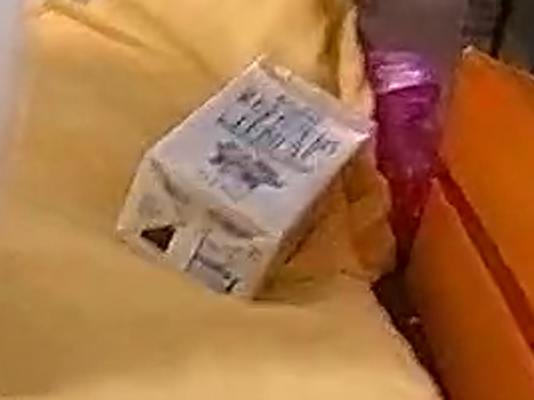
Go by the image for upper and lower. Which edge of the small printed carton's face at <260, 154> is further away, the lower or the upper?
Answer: The upper edge.
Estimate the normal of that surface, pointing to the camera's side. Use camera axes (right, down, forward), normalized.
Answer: [0.36, -0.79, -0.50]
